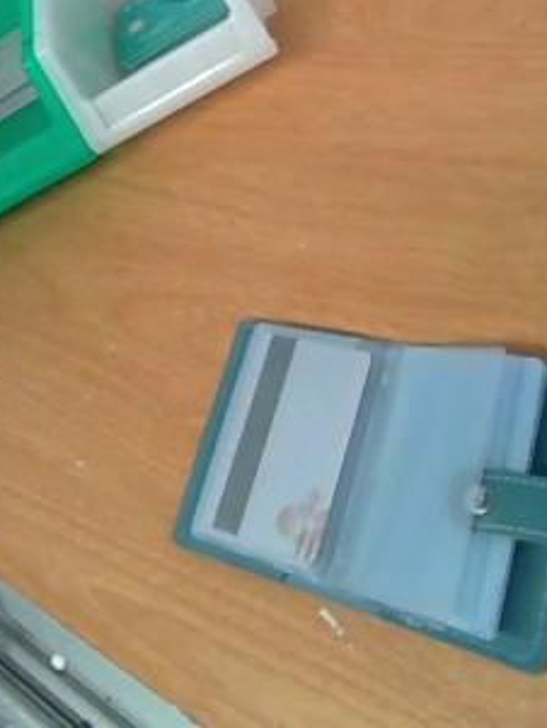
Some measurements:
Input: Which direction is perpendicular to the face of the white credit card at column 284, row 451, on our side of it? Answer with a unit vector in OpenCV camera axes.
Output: (-0.47, -0.32, -0.82)
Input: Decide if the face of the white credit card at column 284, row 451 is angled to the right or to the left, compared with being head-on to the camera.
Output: Left.
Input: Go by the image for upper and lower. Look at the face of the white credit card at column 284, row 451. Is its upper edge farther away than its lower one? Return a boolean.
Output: True
